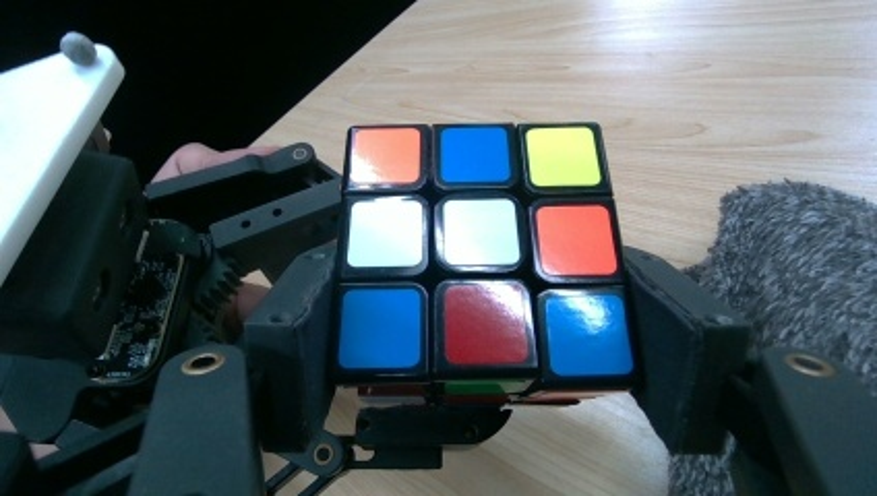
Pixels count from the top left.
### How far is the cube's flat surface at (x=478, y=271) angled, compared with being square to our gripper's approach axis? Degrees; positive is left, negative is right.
-2

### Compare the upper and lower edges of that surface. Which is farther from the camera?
upper

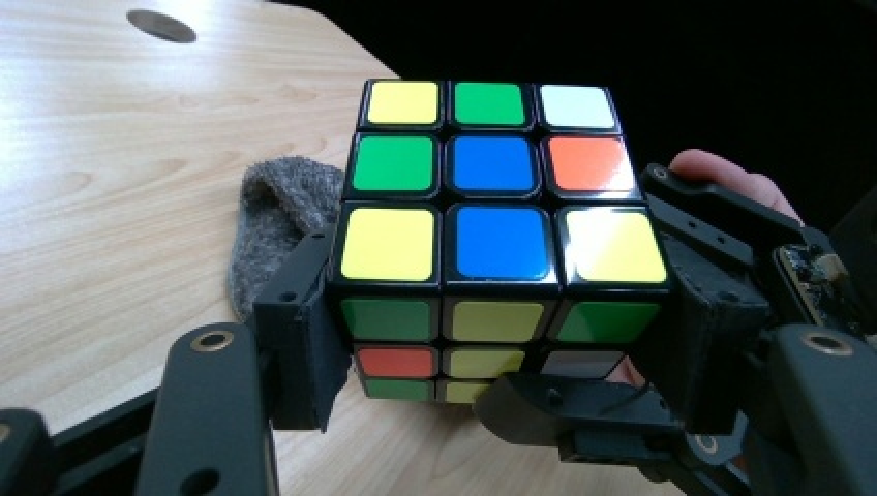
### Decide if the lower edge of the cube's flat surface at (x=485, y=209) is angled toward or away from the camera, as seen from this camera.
toward

